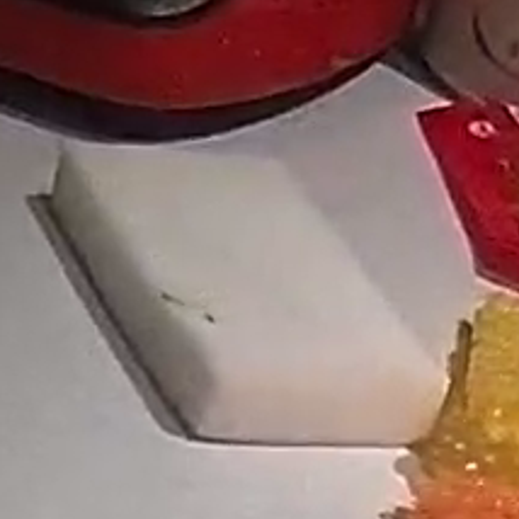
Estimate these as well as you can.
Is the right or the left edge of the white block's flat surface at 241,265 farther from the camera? Right
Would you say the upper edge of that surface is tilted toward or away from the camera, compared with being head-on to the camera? Away
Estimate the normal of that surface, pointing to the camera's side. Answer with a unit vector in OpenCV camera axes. (0.25, -0.83, -0.50)
